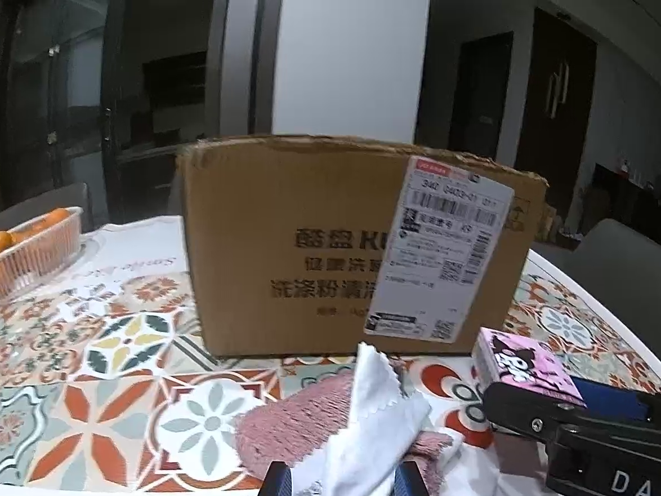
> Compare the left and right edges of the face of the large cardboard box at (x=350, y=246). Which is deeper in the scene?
the right edge
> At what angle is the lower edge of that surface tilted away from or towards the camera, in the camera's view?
away from the camera by 21 deg
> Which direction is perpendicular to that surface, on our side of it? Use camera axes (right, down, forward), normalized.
(0.09, 0.36, -0.93)
